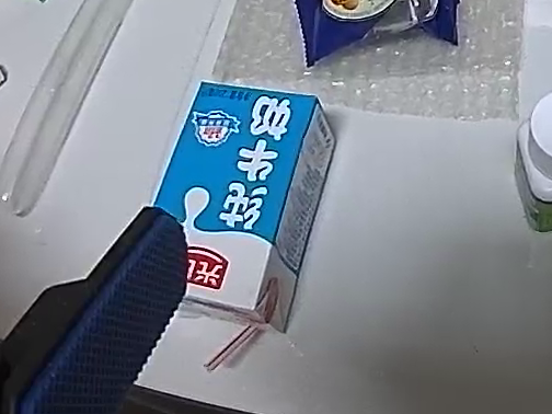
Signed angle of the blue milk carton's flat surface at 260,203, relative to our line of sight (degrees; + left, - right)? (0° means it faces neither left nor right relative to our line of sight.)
19
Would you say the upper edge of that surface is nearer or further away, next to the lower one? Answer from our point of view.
further away
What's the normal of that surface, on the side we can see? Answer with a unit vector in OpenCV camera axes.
(-0.27, -0.42, -0.87)
